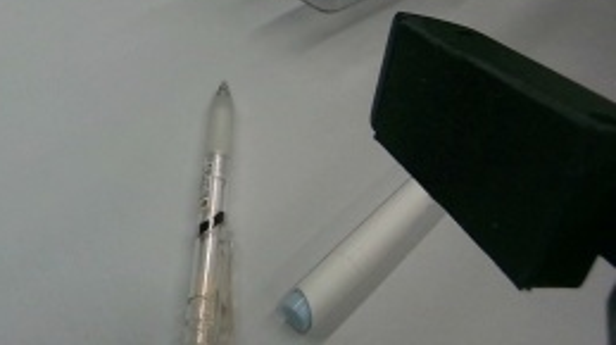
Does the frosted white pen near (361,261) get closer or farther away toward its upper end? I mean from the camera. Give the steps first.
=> Ends: upper (428,192); lower (295,328)
Axis, lower to upper (right, down, forward): (0.59, -0.50, 0.63)
Result: Farther away
